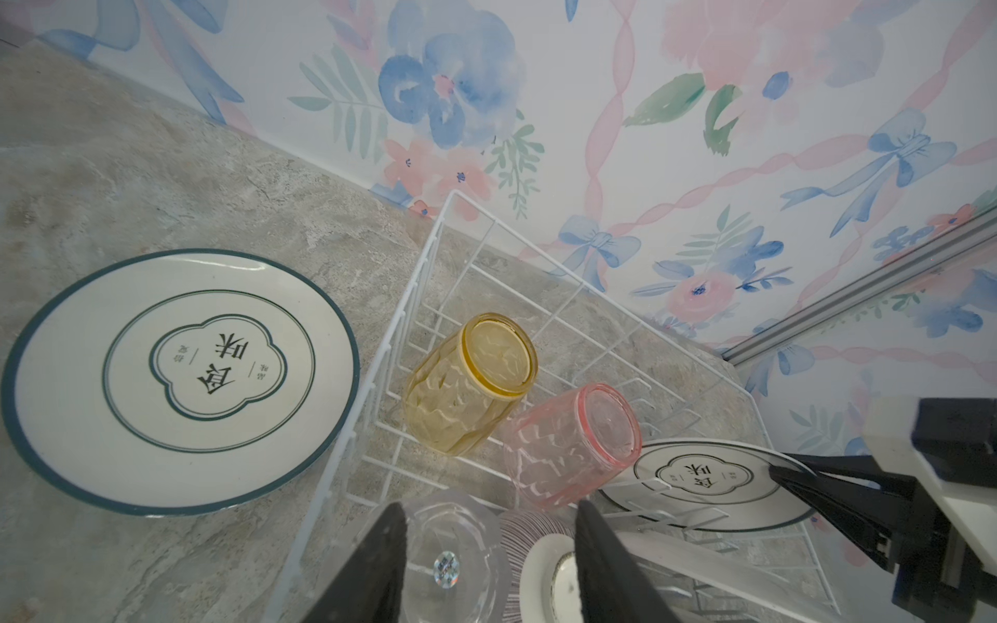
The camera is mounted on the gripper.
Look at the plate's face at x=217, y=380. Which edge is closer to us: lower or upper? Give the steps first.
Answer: Normal (right, down, forward): x=0.55, y=-0.54, z=-0.64
Result: lower
